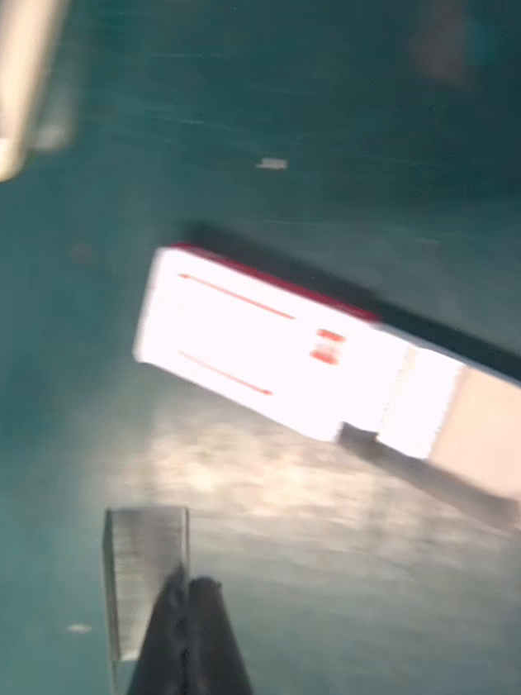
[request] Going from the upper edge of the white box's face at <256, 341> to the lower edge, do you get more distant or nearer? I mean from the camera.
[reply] more distant
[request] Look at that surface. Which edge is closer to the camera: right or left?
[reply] the right edge
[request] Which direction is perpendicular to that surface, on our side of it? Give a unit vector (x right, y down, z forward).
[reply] (-0.28, 0.27, -0.92)
